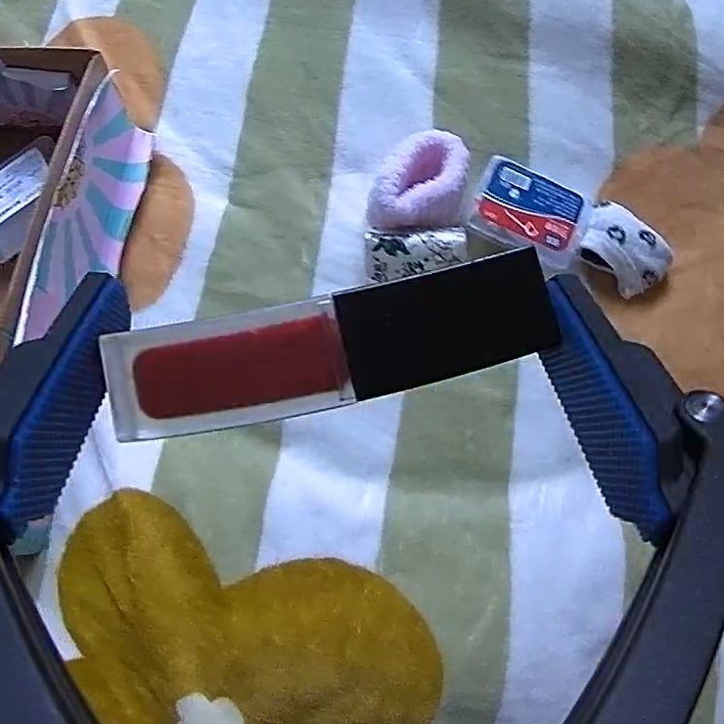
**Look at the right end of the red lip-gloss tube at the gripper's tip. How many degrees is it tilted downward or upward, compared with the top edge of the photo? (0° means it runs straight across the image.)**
Upward by 13°

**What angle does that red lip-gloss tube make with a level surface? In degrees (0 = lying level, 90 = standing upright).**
3°

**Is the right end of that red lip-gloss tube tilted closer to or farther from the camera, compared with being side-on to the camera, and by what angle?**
0°

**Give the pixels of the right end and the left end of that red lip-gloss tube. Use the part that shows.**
548,294 and 107,393

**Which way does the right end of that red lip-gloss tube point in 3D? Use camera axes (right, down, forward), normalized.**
x=0.97, y=-0.24, z=0.05

